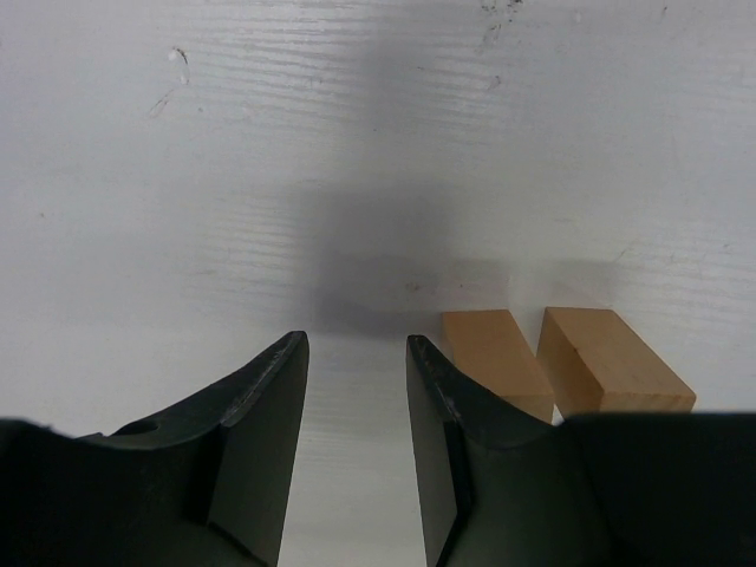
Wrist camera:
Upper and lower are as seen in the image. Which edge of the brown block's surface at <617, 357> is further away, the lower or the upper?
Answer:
The upper edge
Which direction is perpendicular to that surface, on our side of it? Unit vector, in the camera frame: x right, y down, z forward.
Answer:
x=0.04, y=-0.92, z=-0.40
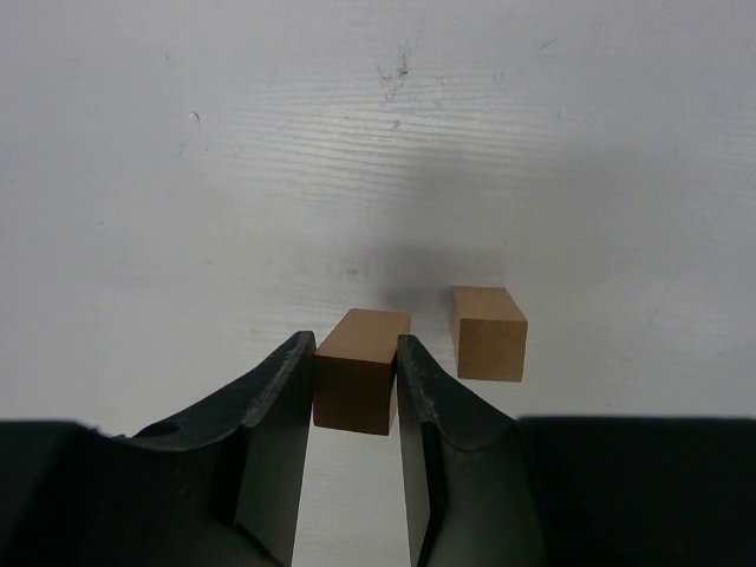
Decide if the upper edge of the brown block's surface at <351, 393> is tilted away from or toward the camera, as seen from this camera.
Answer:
Toward the camera
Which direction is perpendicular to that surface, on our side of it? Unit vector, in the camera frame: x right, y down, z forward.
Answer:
x=-0.16, y=0.27, z=-0.95
